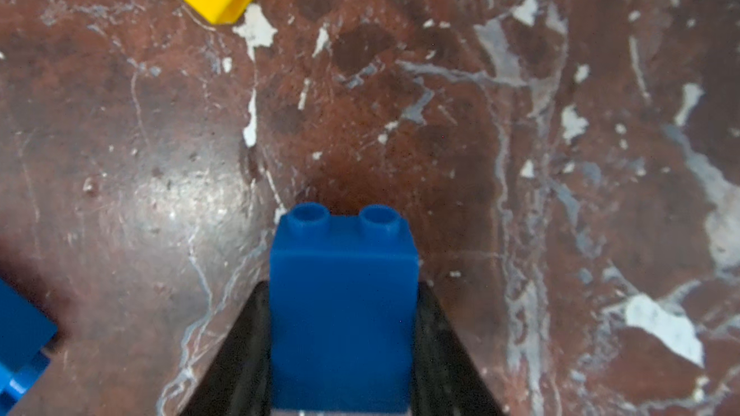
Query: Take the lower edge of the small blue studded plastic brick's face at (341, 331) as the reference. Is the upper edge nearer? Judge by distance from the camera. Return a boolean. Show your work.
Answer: Normal (right, down, forward): (0.06, 0.45, -0.89)
Result: True
